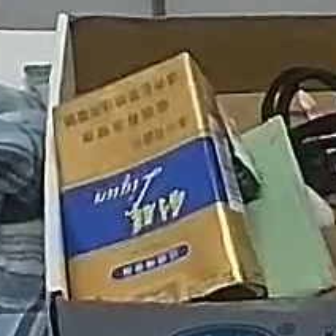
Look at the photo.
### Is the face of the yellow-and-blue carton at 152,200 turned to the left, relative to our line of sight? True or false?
true

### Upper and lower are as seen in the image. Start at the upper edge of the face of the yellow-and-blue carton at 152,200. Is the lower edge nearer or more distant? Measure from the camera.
nearer

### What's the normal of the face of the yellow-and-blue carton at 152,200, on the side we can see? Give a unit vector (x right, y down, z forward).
(-0.47, -0.42, -0.78)

